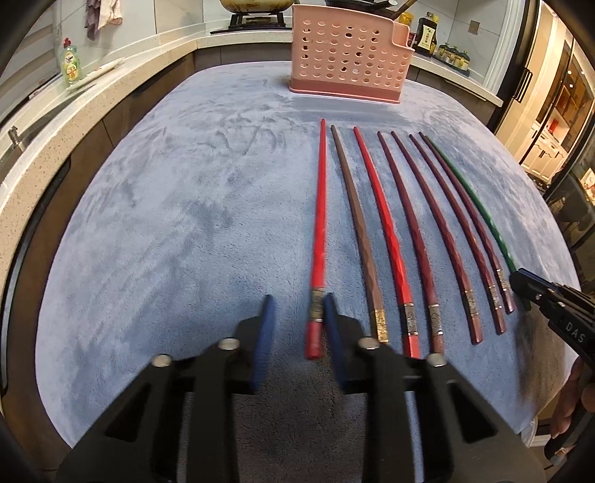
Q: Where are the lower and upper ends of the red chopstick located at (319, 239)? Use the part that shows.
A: (312, 359) and (322, 118)
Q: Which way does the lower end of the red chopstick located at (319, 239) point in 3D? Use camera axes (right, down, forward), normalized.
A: (-0.09, 0.84, -0.54)
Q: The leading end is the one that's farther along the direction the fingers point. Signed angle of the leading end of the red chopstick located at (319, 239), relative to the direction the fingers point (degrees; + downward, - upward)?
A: -42
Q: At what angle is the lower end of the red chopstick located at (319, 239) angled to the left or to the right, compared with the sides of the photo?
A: to the left by 3 deg
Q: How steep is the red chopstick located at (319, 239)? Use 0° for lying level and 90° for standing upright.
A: 0 deg
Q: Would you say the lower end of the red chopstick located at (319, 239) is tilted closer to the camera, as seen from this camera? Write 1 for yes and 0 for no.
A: 1
